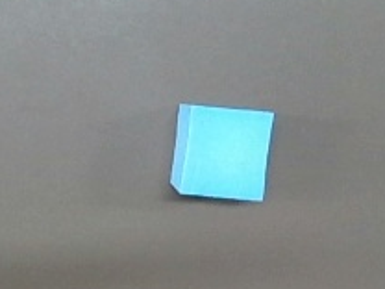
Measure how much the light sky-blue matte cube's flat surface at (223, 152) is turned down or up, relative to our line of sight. 16 degrees down
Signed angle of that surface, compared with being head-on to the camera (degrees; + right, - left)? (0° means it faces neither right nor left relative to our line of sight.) 5
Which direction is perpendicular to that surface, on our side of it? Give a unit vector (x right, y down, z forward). x=0.05, y=0.26, z=-0.96
